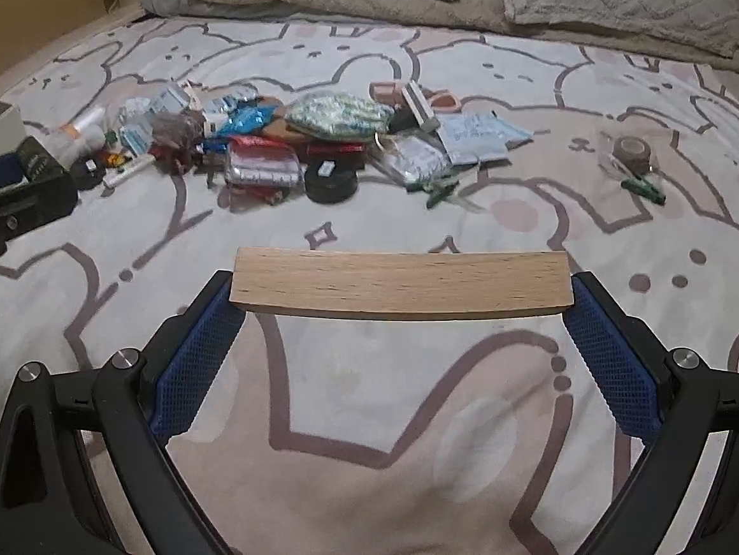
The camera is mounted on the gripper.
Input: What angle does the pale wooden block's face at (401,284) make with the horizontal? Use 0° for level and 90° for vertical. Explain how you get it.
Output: Normal (right, down, forward): (-0.03, -0.28, -0.96)
Up: (-0.04, -0.63, -0.78)
Result: 23°
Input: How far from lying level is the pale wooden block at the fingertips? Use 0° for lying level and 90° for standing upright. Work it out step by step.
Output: Ends: right (573,284); left (230,276)
Axis, left to right (right, down, forward): (1.00, 0.04, -0.04)
Up: (-0.04, -0.63, -0.78)
Result: 2°
